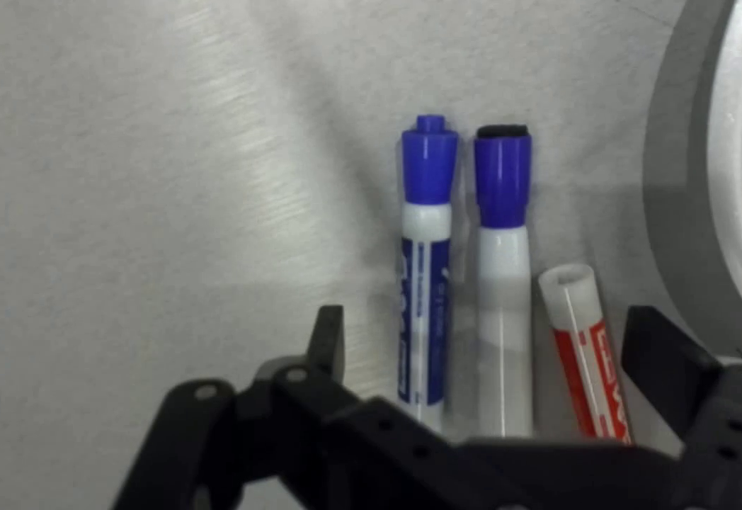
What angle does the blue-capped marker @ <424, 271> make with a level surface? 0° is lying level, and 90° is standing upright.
1 degree
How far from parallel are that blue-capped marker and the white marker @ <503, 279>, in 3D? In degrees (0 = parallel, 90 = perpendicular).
7 degrees
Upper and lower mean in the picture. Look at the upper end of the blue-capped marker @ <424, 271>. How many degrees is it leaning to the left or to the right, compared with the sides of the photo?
right by 2 degrees
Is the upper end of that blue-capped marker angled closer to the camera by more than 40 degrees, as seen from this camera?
no
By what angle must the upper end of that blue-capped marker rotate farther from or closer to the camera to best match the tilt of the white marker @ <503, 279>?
turn it closer to the camera by 4 degrees
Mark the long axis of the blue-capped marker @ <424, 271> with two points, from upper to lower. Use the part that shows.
<428, 115> and <420, 430>
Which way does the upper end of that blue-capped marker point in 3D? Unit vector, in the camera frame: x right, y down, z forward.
[-0.01, -0.95, -0.30]
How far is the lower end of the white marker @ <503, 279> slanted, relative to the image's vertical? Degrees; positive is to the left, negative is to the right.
0
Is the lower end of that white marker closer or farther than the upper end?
farther
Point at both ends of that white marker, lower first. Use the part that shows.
<504, 436> and <503, 125>
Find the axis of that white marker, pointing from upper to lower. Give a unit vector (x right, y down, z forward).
[0.10, 0.93, 0.36]
